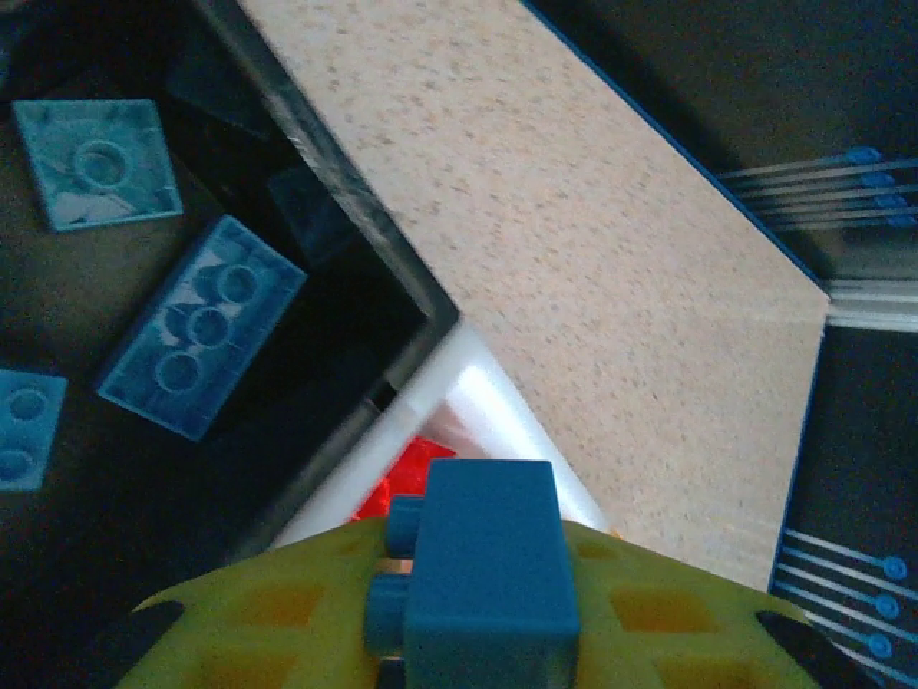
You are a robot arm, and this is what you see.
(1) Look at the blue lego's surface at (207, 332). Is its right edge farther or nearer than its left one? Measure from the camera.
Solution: Farther.
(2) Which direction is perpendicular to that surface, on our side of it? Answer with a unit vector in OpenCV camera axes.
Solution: (0.55, 0.08, -0.83)
